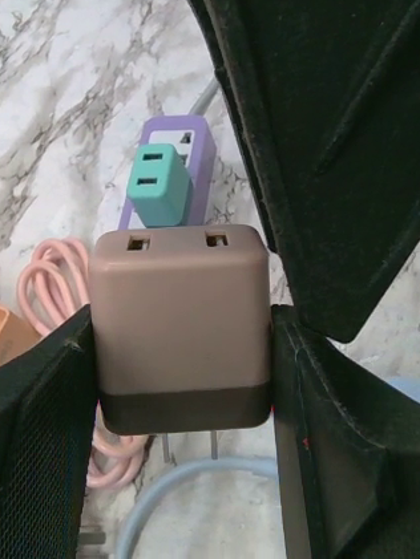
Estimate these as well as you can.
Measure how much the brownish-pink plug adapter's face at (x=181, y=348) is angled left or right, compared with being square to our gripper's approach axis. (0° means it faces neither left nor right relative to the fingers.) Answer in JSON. {"direction": "right", "degrees": 1}
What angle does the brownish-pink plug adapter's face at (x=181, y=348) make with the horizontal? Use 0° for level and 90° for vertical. 45 degrees
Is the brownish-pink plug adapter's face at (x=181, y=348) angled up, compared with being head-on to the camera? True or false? False
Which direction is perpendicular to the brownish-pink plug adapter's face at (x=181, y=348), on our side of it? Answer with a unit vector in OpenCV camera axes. (0.02, 0.31, -0.95)
